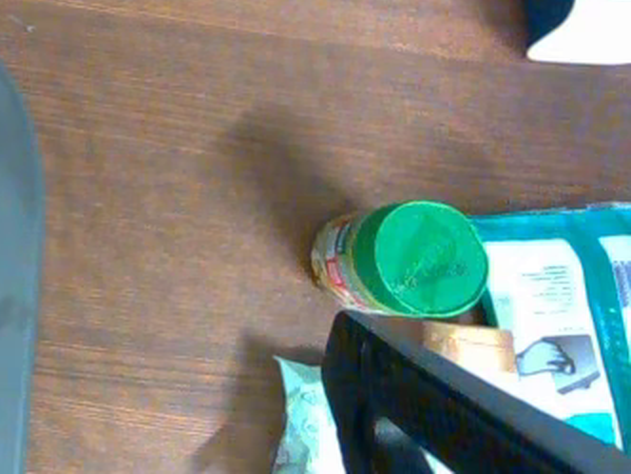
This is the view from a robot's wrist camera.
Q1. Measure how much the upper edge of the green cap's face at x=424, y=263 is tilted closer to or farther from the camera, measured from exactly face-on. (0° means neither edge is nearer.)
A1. 4° farther

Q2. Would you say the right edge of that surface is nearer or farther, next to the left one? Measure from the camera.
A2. farther

